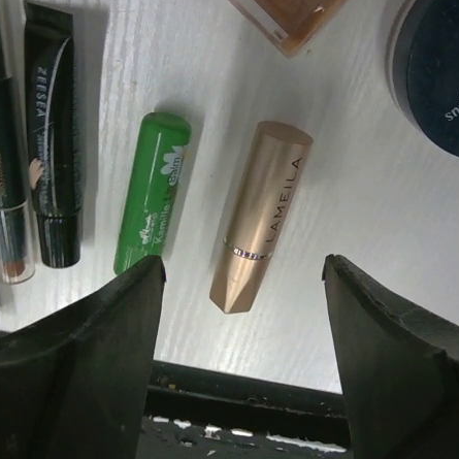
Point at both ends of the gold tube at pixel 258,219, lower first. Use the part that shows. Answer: 229,314 and 287,124
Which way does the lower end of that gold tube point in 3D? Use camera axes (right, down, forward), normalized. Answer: x=-0.23, y=0.84, z=0.49
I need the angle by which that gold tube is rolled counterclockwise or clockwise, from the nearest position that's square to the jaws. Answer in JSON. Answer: {"direction": "CW", "degrees": 16}
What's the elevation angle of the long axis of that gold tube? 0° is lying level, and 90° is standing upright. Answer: 1 deg
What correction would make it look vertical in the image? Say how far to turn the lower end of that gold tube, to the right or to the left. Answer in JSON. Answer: {"turn": "right", "degrees": 17}
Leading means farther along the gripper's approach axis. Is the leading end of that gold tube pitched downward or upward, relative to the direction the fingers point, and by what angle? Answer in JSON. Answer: {"direction": "up", "degrees": 67}
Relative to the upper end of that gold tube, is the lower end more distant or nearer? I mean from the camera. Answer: more distant
